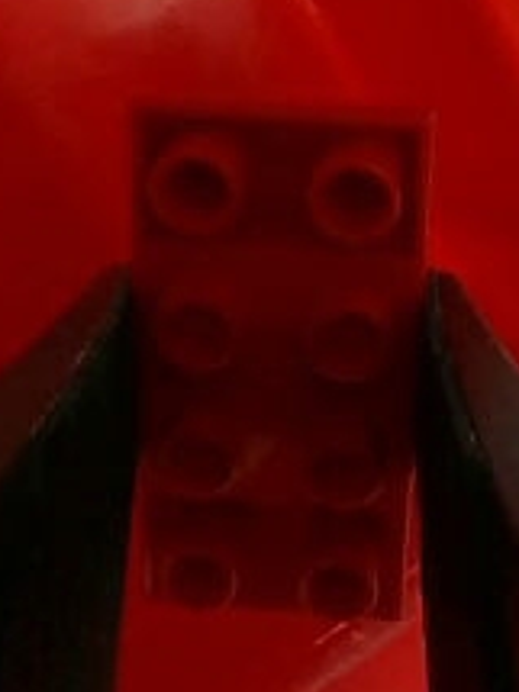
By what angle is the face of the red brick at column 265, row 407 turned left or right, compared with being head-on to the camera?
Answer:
4 deg left
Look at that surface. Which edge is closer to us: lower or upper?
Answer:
Upper
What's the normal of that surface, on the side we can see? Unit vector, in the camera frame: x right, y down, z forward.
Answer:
(-0.07, 0.43, -0.90)
